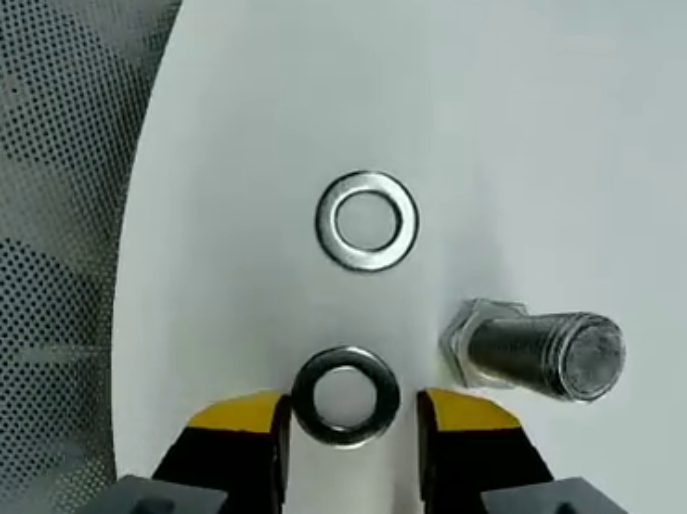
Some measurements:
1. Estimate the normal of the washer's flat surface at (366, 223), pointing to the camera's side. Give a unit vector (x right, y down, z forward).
(-0.02, -0.17, -0.98)
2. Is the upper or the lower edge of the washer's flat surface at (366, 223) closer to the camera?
The lower edge.
